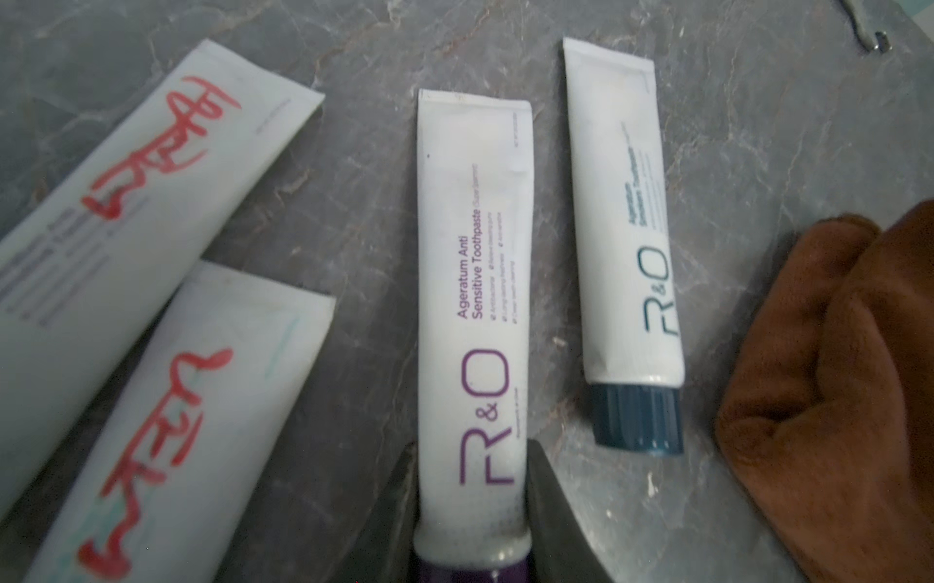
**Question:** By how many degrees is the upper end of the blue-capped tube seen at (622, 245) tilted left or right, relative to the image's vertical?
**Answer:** 4 deg left.

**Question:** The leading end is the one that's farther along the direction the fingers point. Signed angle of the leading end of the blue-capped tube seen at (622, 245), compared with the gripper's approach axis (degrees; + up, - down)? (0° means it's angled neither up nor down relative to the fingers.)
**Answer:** 45

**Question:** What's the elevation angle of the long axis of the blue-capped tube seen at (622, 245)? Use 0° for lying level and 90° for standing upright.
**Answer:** 4 deg.

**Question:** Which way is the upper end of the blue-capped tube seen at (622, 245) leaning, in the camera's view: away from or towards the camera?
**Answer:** Away from the camera.

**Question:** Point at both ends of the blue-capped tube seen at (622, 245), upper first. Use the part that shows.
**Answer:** (605, 22) and (638, 453)

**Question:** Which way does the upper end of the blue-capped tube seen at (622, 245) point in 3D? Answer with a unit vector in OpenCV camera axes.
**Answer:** x=0.07, y=-0.95, z=0.29

